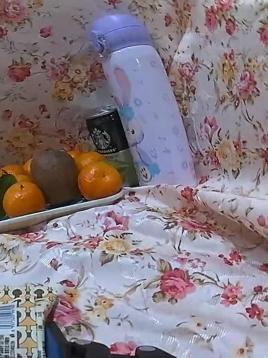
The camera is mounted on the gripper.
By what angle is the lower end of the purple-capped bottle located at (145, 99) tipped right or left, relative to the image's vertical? Right by 18 degrees.
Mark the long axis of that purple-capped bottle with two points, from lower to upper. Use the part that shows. (169, 189) and (110, 13)
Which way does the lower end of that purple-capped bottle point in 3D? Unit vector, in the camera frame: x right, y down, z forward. x=0.22, y=0.97, z=0.14
